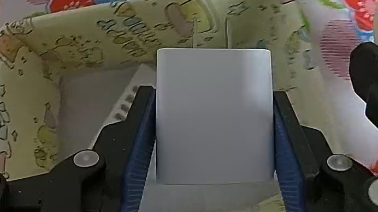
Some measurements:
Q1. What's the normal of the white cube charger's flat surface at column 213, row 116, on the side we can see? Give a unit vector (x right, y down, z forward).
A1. (-0.04, -0.03, -1.00)

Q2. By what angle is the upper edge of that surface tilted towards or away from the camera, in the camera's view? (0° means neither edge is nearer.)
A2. 0 degrees

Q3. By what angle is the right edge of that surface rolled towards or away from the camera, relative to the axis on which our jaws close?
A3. 0 degrees

